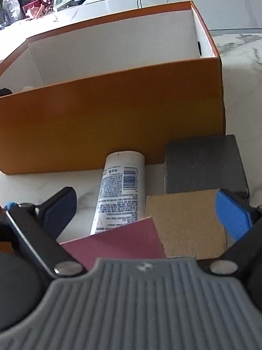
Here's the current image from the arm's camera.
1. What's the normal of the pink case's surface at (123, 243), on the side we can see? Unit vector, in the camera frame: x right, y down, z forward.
[-0.14, -0.02, -0.99]
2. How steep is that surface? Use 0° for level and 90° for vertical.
39 degrees
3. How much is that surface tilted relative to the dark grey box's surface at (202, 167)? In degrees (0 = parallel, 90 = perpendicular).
40 degrees
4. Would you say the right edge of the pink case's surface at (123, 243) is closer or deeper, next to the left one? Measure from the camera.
Closer
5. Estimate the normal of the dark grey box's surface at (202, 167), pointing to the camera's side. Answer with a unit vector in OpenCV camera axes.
[-0.24, -0.65, -0.72]
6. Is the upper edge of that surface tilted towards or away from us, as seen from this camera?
Away from us
